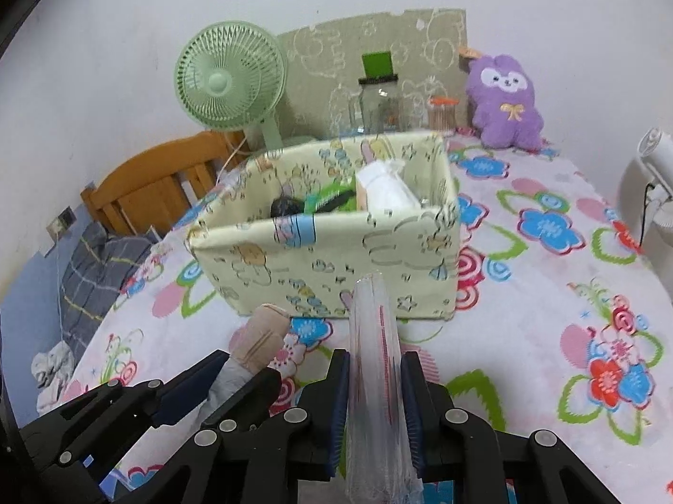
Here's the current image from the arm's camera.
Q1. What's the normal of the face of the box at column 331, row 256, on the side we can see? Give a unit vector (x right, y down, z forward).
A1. x=-0.19, y=0.66, z=-0.73

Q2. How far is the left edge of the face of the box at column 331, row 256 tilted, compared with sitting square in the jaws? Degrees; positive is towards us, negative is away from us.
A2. -6

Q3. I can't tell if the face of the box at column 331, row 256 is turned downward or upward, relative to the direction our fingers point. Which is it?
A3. down

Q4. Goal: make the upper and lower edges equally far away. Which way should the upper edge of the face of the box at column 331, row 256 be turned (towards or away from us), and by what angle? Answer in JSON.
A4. {"turn": "away", "degrees": 43}

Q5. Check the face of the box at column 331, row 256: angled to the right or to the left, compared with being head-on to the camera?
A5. left

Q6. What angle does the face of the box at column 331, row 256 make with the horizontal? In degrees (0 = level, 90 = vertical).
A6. 89 deg

